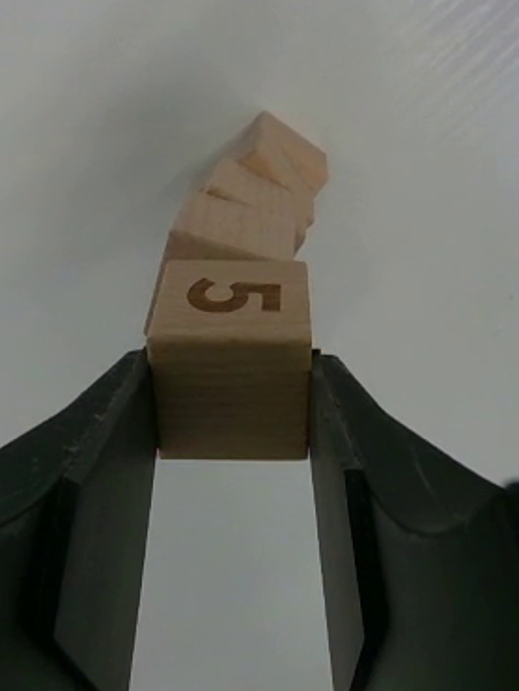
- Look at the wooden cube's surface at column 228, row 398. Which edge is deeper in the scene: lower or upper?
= Lower.
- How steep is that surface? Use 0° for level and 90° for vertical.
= 2 degrees.
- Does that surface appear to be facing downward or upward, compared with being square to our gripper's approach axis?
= Up.
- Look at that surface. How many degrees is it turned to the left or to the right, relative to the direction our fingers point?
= 2 degrees left.
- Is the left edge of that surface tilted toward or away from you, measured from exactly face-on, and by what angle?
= 5 degrees away.
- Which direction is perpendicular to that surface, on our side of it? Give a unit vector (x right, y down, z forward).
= [-0.03, 0.53, -0.85]
